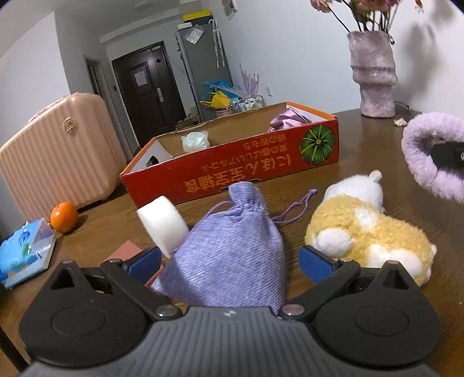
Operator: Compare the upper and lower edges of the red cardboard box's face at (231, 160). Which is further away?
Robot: Lower
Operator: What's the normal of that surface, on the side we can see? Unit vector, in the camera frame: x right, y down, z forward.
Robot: x=0.11, y=0.50, z=-0.86
